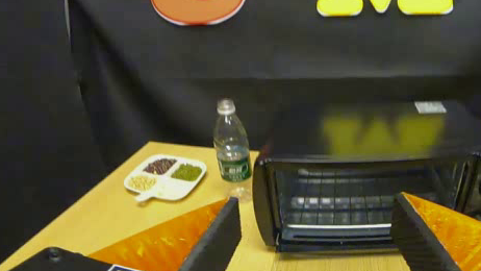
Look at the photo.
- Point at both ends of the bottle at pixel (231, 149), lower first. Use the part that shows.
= (239, 199) and (225, 99)
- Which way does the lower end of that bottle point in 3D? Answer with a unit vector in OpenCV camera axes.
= [0.10, 0.97, 0.23]
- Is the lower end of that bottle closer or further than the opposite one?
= further
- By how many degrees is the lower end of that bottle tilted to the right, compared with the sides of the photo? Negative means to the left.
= 8
